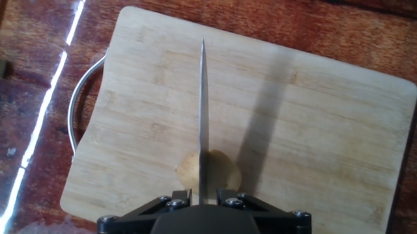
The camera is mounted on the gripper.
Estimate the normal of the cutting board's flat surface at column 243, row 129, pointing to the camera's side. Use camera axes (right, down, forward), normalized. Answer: x=-0.03, y=-0.07, z=-1.00
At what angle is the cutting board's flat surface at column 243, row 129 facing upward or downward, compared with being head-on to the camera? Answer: 2 deg upward
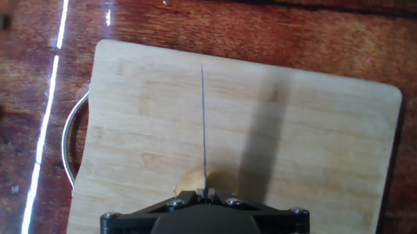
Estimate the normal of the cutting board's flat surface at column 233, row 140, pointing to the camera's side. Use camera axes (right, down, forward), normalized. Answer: x=-0.06, y=0.03, z=-1.00
